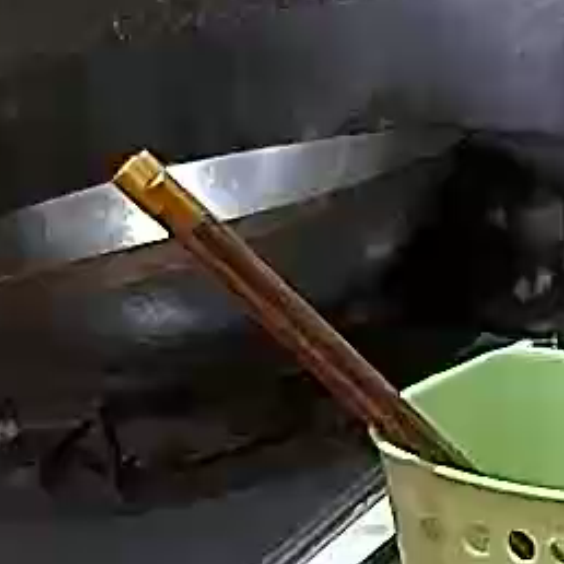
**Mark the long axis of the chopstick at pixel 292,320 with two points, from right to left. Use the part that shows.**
459,483 and 125,160

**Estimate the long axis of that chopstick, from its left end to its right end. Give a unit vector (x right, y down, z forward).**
(0.70, 0.69, 0.21)

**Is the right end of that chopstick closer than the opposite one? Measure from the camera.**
No

